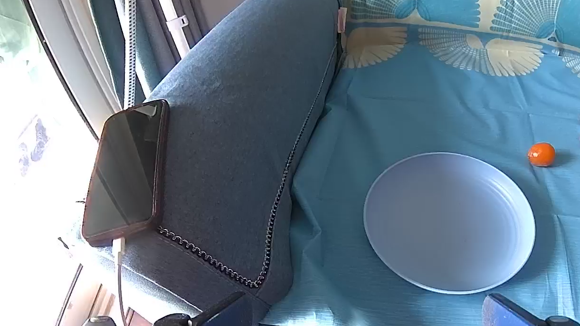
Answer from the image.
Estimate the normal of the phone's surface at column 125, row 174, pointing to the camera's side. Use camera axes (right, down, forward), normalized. x=-0.07, y=-0.68, z=-0.73
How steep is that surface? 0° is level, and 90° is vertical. 10 degrees.
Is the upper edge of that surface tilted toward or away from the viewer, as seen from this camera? Away from the viewer.
